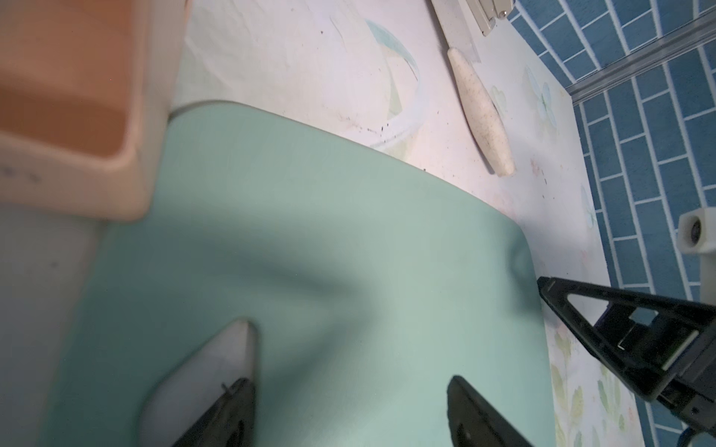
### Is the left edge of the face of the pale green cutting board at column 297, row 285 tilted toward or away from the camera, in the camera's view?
toward

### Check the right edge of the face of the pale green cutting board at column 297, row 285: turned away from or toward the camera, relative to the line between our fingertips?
away

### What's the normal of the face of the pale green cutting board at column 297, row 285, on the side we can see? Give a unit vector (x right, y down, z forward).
x=0.58, y=-0.21, z=-0.79

